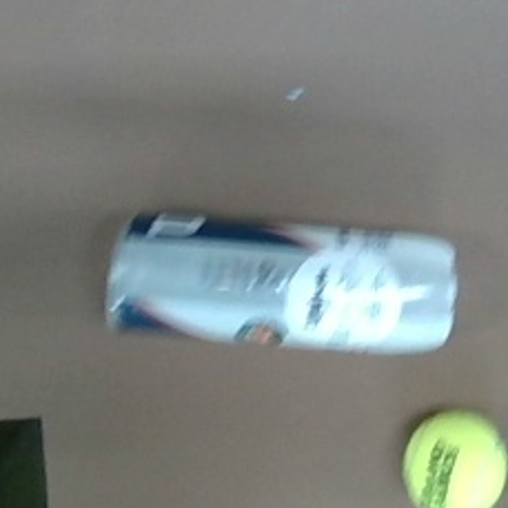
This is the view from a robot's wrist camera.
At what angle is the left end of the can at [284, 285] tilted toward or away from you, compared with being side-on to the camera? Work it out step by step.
Ends: left [109, 269]; right [455, 300]
Axis, right to left (right, down, forward): [-0.99, -0.10, 0.03]
Result: 0 degrees
